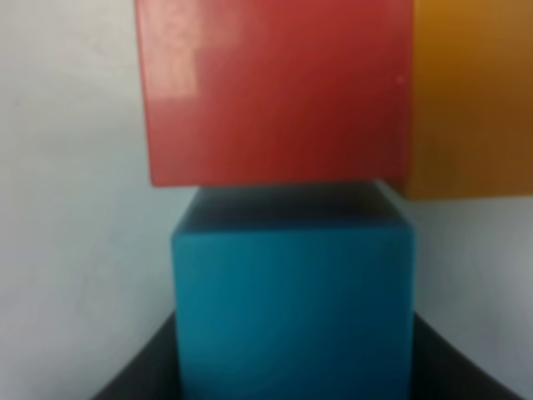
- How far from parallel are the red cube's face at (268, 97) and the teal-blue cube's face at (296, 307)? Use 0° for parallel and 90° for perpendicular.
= 2°
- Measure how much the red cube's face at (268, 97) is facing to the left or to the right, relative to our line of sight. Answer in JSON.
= {"direction": "right", "degrees": 2}
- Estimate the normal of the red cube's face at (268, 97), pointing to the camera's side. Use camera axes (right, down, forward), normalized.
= (0.03, 0.21, -0.98)
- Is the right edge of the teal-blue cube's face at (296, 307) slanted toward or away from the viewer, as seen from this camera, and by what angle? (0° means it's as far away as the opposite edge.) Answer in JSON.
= {"direction": "away", "degrees": 3}
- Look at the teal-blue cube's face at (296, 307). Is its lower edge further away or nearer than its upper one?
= further away
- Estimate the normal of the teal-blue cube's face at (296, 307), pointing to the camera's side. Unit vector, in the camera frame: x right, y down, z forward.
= (0.00, 0.24, -0.97)
